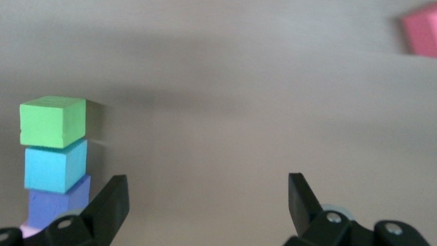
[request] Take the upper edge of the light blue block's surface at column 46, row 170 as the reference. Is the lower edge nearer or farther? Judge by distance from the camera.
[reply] Farther
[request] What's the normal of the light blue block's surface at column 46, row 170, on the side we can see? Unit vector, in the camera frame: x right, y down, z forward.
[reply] (0.01, 0.27, -0.96)
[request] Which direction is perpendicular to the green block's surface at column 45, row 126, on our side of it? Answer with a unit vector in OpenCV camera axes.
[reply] (0.00, 0.33, -0.94)
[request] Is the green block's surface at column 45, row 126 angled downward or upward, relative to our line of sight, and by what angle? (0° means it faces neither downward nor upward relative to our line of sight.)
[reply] 22° down
